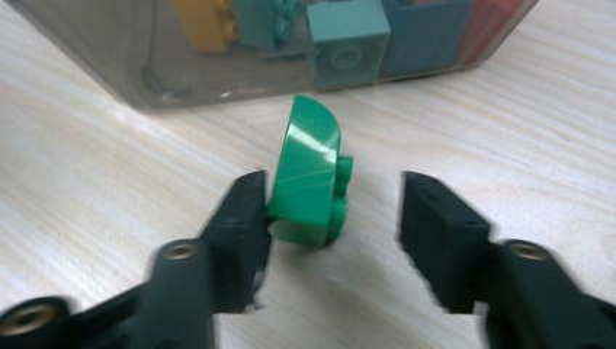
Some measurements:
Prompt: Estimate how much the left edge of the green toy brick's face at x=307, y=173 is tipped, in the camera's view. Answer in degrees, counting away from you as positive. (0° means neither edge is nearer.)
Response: 2

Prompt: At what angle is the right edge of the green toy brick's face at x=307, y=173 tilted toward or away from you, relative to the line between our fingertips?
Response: 2° toward

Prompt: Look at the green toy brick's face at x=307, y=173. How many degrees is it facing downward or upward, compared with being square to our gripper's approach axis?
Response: 42° up

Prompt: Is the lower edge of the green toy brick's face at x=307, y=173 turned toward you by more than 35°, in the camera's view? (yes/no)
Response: no

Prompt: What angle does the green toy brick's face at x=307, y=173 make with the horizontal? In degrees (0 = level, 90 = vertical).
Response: 2°

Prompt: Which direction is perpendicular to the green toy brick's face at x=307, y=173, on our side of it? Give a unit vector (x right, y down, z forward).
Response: x=-0.02, y=-0.40, z=-0.92

